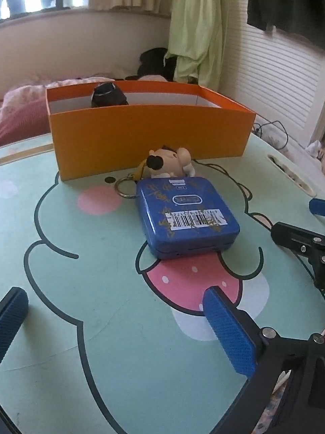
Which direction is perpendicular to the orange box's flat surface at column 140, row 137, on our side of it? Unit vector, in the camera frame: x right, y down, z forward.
(0.42, 0.72, -0.54)
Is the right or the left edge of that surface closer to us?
left
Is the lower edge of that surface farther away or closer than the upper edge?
farther away
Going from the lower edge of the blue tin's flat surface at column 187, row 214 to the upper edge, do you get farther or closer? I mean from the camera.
farther
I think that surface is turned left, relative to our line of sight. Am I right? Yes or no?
no
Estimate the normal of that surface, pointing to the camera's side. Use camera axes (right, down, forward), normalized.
(0.13, -0.67, -0.73)
